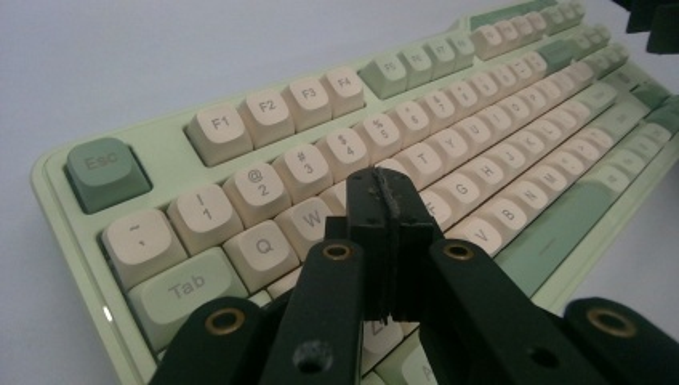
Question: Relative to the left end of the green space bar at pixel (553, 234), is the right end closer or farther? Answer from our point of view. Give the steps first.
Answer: Ends: right (603, 185); left (508, 279)
Axis, left to right (right, down, forward): x=0.77, y=-0.39, z=0.50
Result: farther

